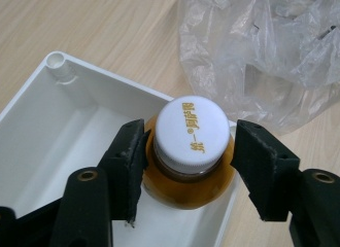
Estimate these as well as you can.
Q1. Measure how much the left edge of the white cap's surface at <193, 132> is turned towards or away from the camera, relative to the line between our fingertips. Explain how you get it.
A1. Normal (right, down, forward): x=-0.01, y=-0.37, z=-0.93
Line between the fingertips: x=1.00, y=0.00, z=0.00
Result: 0 degrees.

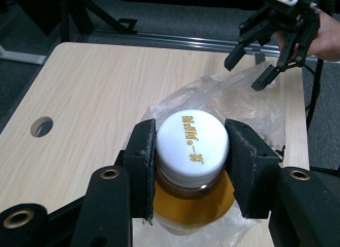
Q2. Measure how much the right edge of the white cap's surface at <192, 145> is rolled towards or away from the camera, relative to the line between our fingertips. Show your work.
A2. Normal (right, down, forward): x=0.01, y=-0.58, z=-0.82
Line between the fingertips: x=1.00, y=0.00, z=0.00
Result: Away by 1 degree.

